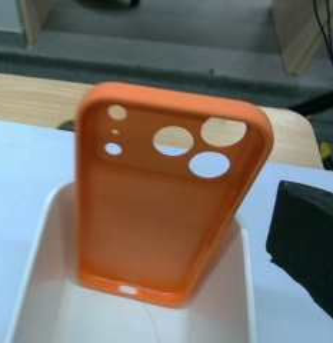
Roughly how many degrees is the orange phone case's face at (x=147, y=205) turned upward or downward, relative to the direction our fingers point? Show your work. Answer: Normal (right, down, forward): x=-0.06, y=0.66, z=-0.75
Fingers: x=-0.24, y=-0.31, z=0.92
Result: down by 25 deg
